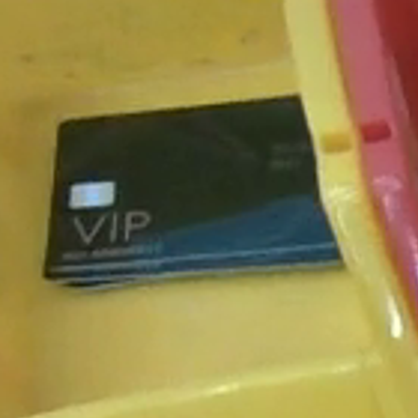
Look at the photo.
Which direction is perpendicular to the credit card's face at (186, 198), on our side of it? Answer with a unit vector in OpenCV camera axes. [-0.38, -0.60, -0.71]
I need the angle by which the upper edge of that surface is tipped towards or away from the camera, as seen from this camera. 41 deg away from the camera
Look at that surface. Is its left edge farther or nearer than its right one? farther
